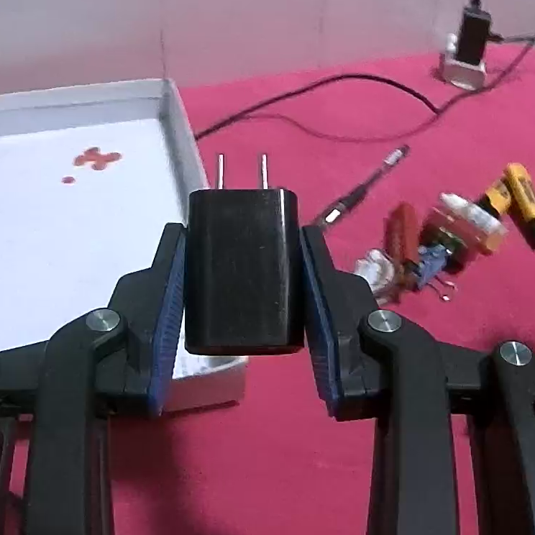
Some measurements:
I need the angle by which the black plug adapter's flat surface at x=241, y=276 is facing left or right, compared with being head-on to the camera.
Left by 3 degrees.
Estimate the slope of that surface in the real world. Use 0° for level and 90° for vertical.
32 degrees.
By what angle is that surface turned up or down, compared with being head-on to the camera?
Up by 8 degrees.
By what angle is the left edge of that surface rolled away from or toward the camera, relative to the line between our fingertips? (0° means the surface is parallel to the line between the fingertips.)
Away from the camera by 4 degrees.
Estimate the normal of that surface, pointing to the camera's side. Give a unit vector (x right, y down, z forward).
x=0.00, y=-0.15, z=-0.99
